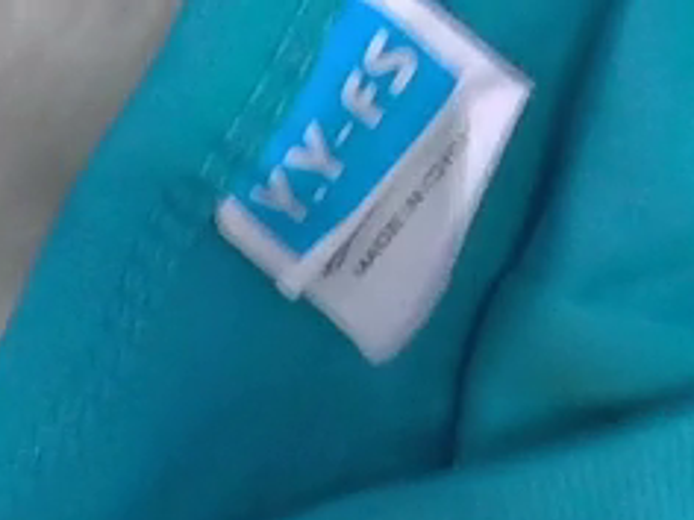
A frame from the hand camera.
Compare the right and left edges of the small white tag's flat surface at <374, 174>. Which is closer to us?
Left.
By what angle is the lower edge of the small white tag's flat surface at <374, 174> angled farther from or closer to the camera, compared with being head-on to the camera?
Farther by 10°.
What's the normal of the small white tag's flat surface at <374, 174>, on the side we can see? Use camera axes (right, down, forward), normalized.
x=0.18, y=0.23, z=-0.96
